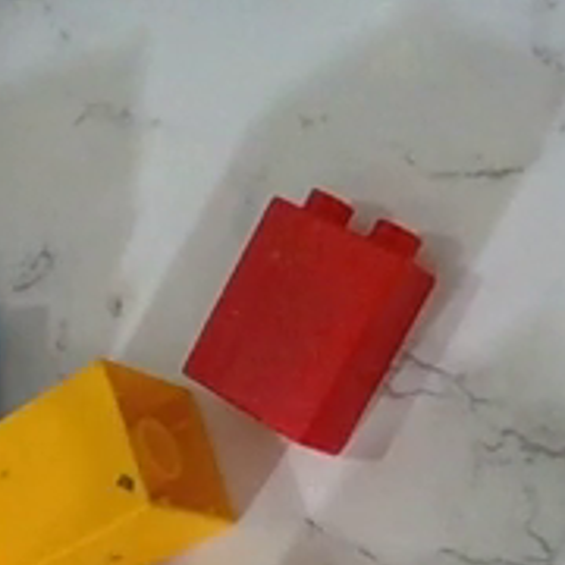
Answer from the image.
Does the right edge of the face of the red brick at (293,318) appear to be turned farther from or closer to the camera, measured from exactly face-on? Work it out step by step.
Normal (right, down, forward): [-0.47, -0.25, -0.84]
Result: Closer.

